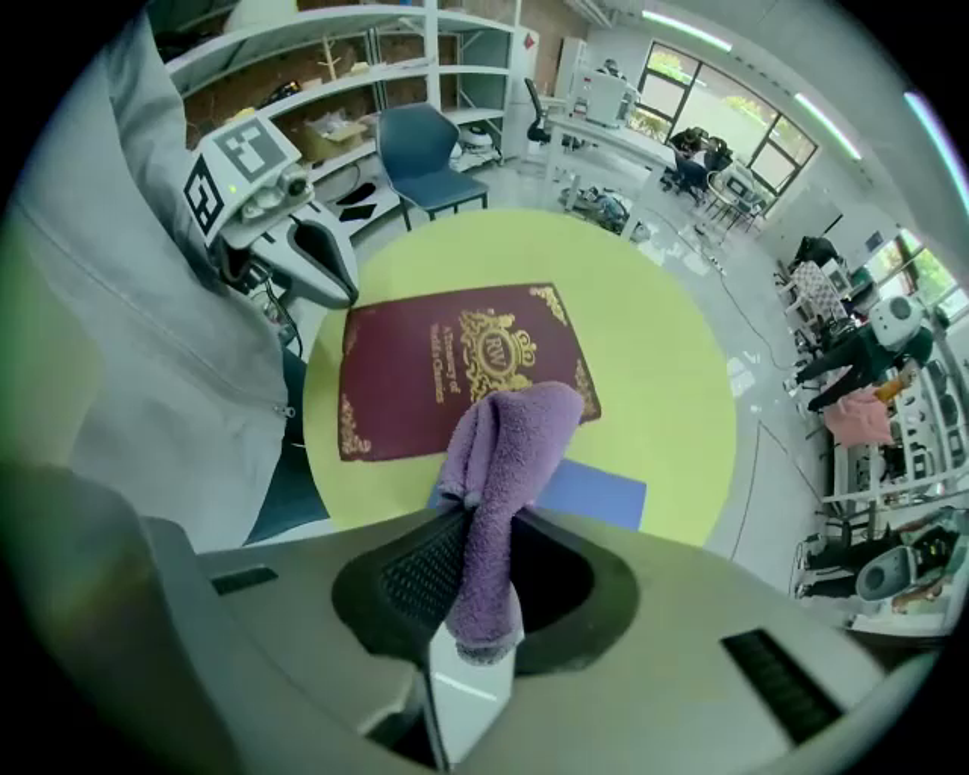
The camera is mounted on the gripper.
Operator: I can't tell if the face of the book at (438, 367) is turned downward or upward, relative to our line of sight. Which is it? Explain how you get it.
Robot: Normal (right, down, forward): (0.02, -0.34, -0.94)
Result: Upward
